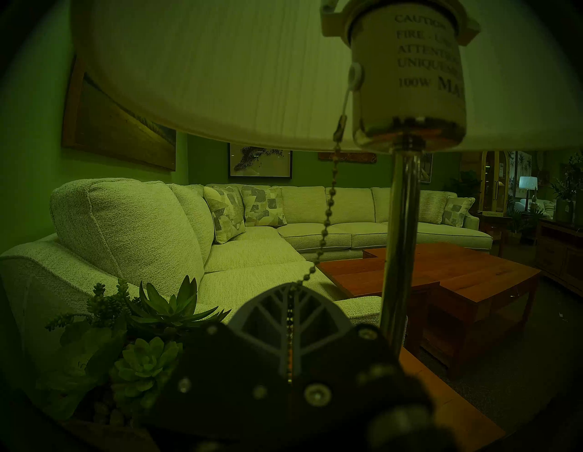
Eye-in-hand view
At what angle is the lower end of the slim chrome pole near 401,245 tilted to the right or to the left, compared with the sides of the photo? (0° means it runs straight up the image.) 6 degrees to the left.
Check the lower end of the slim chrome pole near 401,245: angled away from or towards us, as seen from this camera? Away from us.
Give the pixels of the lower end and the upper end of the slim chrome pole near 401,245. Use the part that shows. 387,355 and 408,136
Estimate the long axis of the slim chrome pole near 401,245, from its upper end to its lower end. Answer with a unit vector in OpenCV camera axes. x=-0.02, y=0.99, z=0.13
